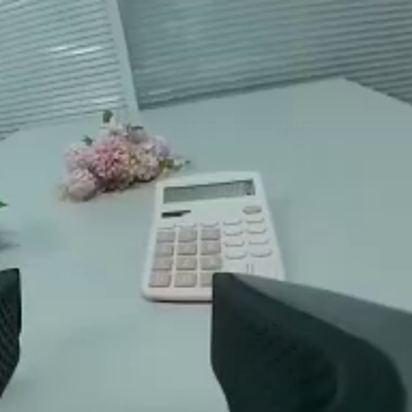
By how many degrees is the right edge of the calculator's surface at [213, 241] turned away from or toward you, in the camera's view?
toward by 6 deg
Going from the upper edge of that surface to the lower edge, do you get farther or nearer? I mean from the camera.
nearer
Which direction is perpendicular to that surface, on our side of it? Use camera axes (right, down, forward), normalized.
x=-0.10, y=-0.75, z=-0.65
